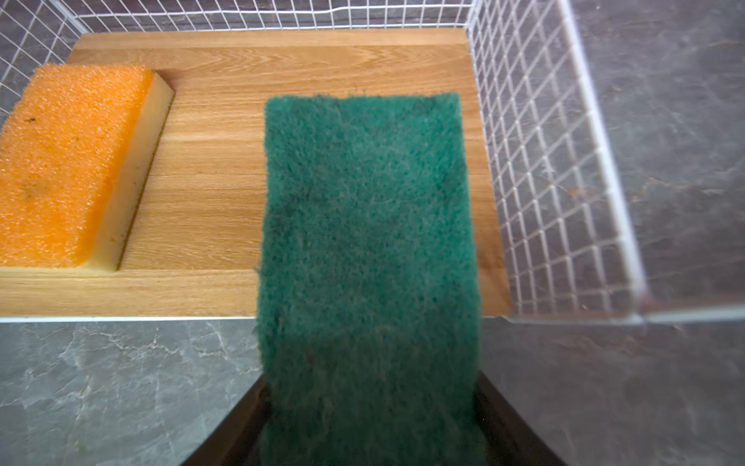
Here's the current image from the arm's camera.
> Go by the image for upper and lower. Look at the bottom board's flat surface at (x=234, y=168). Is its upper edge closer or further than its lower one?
Further.
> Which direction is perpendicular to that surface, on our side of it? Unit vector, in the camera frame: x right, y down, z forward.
[0.00, -0.31, -0.95]
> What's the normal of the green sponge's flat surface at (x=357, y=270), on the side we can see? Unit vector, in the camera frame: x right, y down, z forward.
[0.00, -0.20, -0.98]
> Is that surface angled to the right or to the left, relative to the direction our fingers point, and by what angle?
2 deg to the left.
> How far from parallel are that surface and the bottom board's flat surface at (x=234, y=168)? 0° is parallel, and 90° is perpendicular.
7 deg.
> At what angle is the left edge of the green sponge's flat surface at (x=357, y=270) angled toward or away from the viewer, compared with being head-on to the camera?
3 deg away from the viewer.
